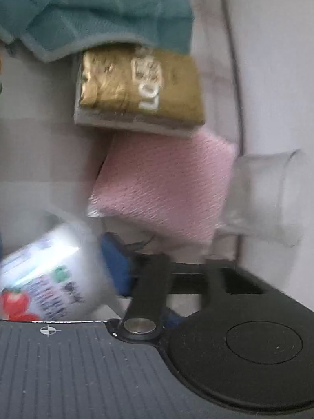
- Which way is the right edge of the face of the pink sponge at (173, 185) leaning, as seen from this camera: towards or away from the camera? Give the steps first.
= Normal (right, down, forward): (0.57, 0.16, -0.81)
Result: Away from the camera
